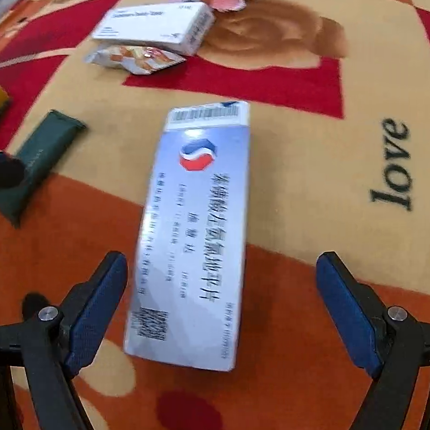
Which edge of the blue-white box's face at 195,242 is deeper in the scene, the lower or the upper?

upper

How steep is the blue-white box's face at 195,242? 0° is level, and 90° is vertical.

1°

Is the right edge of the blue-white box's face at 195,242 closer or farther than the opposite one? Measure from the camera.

closer

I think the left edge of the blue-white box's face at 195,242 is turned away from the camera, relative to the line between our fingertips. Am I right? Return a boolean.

true

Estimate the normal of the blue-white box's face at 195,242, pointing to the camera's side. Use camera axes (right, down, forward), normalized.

[-0.22, -0.32, -0.92]

